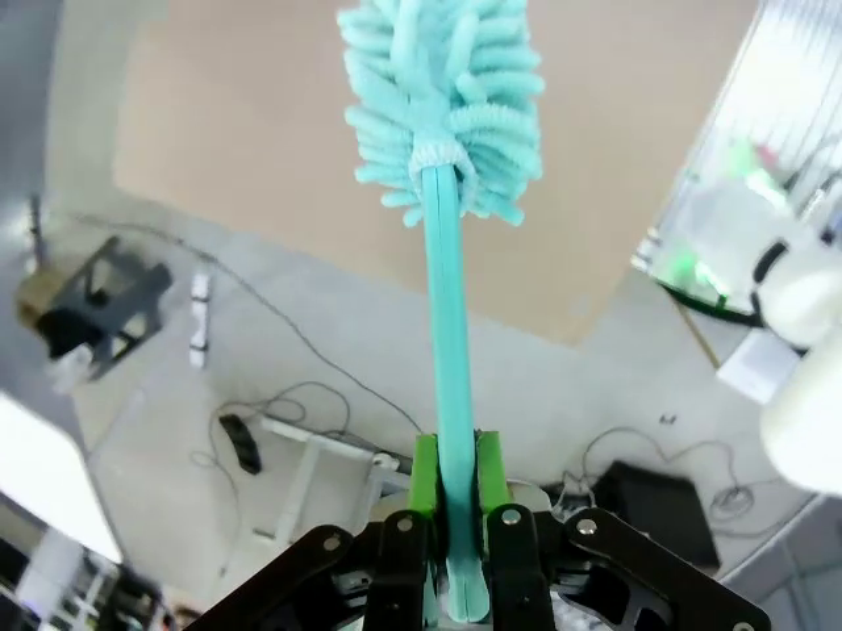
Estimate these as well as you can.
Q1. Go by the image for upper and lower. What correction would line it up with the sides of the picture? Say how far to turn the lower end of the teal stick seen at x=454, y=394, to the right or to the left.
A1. turn it 3 degrees to the left

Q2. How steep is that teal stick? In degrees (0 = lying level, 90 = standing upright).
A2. 34 degrees

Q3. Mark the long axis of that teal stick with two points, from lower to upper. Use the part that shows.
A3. x=465, y=621 and x=439, y=166

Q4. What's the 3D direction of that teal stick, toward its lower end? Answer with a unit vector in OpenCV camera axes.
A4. (0.06, 1.00, -0.08)

